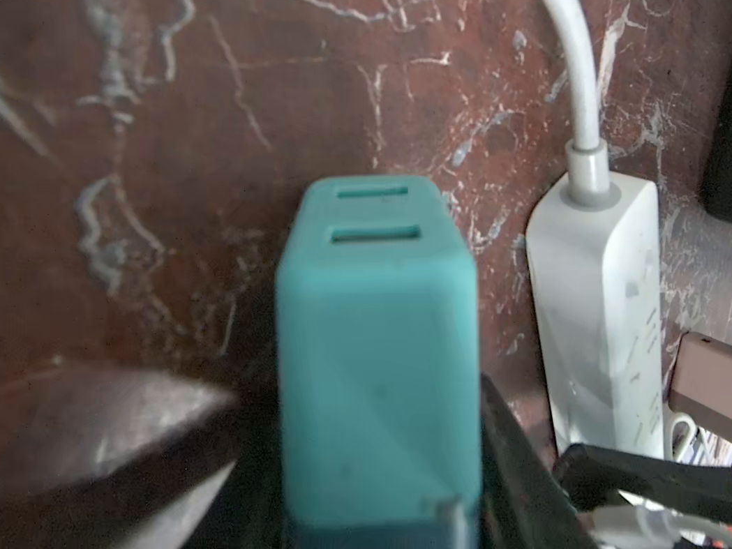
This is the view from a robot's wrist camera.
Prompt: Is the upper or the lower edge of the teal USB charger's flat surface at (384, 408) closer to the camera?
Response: the upper edge

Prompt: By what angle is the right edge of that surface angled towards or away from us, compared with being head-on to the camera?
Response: 7 deg away from us

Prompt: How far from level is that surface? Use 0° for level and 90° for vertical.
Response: 36 deg

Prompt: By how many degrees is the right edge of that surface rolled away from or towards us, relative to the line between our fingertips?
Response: 5 deg away from us

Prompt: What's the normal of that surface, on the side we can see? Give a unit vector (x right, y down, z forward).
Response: (0.06, 0.36, -0.93)

